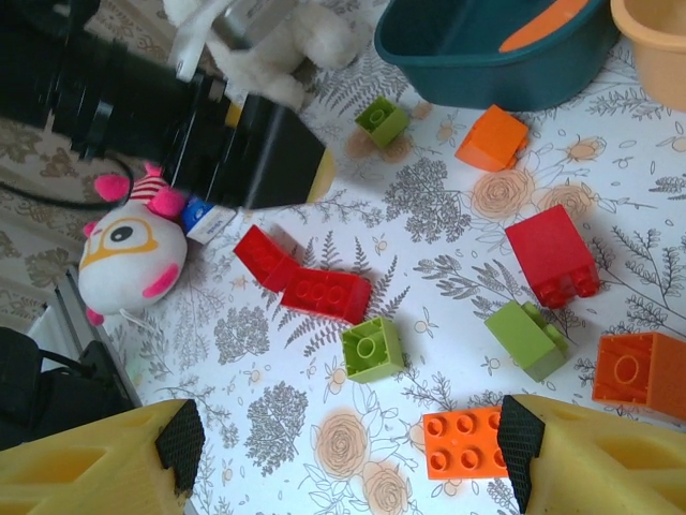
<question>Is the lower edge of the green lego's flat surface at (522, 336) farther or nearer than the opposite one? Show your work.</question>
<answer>Normal (right, down, forward): x=-0.58, y=-0.39, z=-0.71
Result: Nearer.</answer>
